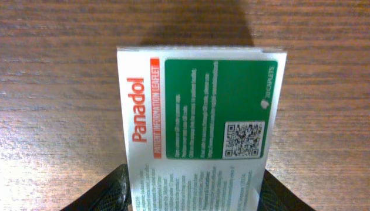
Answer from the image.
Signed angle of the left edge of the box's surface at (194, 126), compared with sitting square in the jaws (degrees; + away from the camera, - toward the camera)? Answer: 0
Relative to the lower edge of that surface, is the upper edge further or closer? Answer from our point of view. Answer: Closer
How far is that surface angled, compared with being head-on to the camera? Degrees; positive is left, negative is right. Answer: -4
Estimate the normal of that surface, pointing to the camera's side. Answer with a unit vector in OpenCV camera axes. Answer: [0.02, 0.35, -0.94]
